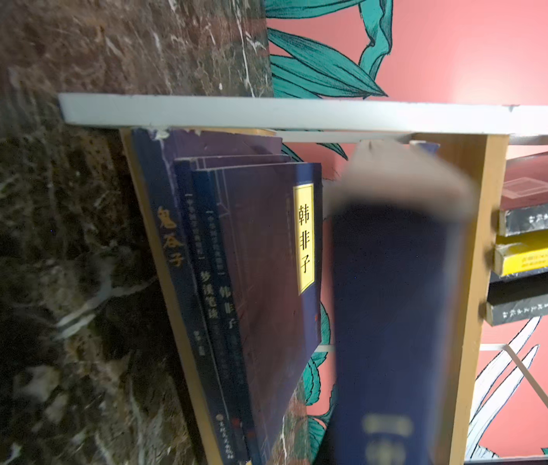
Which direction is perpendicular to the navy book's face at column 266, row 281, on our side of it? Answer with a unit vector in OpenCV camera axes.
x=0.89, y=0.03, z=-0.46

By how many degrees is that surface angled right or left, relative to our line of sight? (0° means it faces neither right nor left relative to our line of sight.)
right by 62 degrees

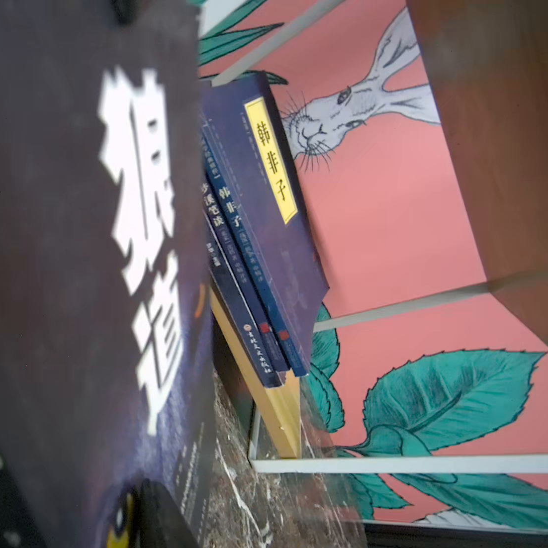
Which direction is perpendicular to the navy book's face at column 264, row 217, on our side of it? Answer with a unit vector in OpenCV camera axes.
x=0.92, y=-0.25, z=-0.31

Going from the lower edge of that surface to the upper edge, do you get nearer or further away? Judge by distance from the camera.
further away

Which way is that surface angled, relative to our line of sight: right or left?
right

